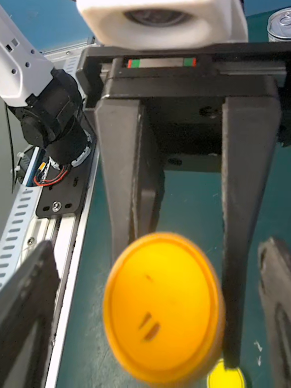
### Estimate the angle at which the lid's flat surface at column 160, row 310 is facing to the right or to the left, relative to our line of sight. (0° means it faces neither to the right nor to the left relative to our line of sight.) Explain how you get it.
Normal (right, down, forward): x=-0.12, y=-0.10, z=-0.99
Result: 5 degrees to the left

